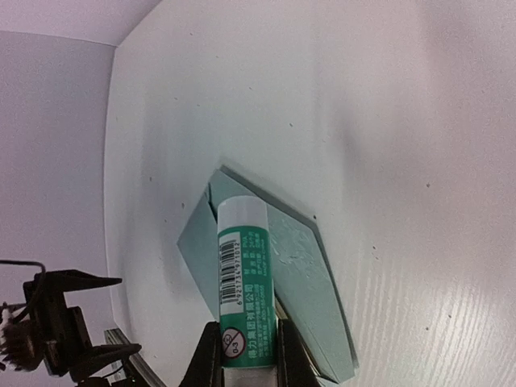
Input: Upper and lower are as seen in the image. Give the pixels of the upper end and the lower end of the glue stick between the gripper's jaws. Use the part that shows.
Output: (244, 196) and (248, 367)
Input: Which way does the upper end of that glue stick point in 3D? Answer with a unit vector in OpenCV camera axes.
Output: (-0.03, -0.91, 0.41)
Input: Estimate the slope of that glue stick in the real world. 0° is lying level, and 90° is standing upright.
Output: 17°
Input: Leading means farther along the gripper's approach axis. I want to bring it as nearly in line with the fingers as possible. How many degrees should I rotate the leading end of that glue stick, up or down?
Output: turn it 40° down
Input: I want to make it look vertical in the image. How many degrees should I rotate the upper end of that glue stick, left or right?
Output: turn it 1° right
